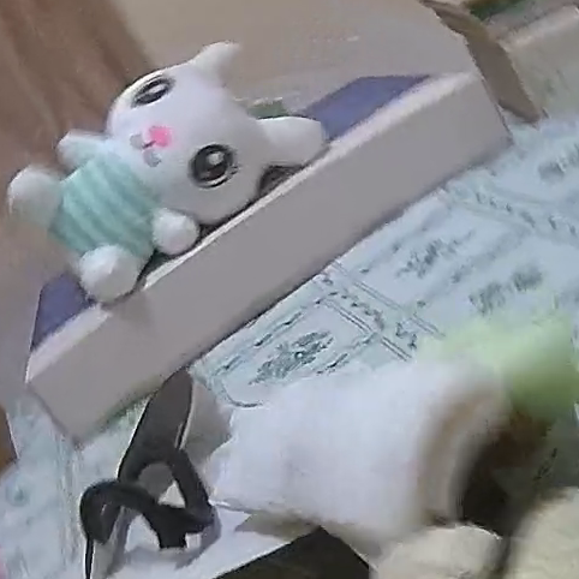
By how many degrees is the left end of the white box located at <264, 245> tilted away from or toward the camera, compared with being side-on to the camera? 5 degrees toward
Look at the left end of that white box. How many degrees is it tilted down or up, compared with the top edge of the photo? 36 degrees down
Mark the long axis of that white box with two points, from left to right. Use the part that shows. <50, 414> and <492, 96>
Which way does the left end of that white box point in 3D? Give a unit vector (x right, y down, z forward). x=-0.81, y=0.59, z=-0.07
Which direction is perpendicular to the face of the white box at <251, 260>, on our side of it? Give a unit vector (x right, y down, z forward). x=0.14, y=0.10, z=-0.98
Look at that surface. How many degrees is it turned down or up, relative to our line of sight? 4 degrees down
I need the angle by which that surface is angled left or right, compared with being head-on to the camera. 6 degrees right
